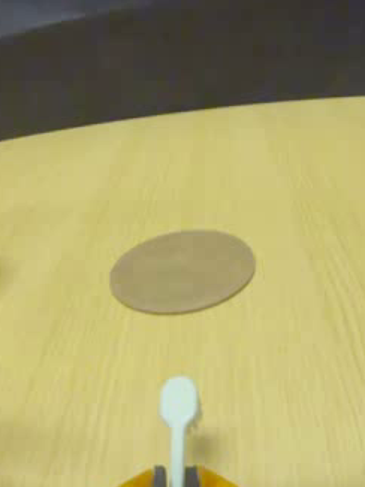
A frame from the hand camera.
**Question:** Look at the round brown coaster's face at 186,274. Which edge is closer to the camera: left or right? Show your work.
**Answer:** Normal (right, down, forward): (-0.17, -0.85, -0.50)
Result: Right.

